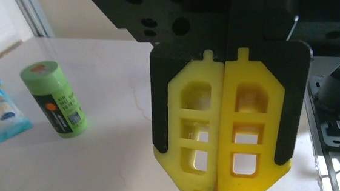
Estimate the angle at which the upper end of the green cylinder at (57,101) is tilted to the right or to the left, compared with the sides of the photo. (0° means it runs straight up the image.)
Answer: to the left by 30 degrees
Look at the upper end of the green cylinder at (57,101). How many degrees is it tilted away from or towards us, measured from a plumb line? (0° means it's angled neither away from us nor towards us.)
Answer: away from us by 3 degrees
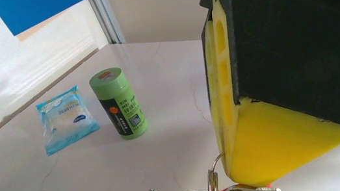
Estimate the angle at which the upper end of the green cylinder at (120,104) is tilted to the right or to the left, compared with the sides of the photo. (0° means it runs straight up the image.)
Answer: to the left by 29 degrees
